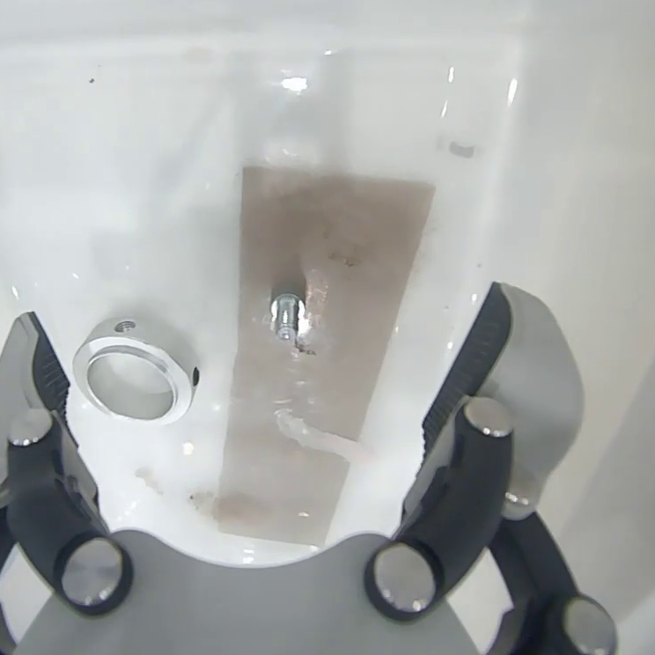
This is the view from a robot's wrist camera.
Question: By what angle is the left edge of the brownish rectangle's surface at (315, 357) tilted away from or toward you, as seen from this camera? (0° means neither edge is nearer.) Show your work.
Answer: Normal (right, down, forward): (0.08, 0.59, -0.80)
Result: toward me by 4 degrees

